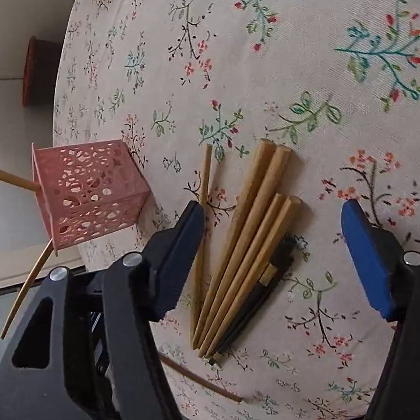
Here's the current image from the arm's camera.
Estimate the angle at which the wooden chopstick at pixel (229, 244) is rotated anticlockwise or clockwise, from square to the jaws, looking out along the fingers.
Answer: clockwise by 20°
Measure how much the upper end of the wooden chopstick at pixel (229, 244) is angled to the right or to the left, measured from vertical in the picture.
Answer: right by 20°
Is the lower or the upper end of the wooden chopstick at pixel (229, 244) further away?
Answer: lower
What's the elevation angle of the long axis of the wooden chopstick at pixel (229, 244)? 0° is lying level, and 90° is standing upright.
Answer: 2°
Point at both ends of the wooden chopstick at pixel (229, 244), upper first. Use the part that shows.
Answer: (268, 140) and (192, 347)
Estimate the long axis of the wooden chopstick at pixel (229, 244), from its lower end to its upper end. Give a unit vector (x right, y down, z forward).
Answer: [0.25, -0.80, -0.55]
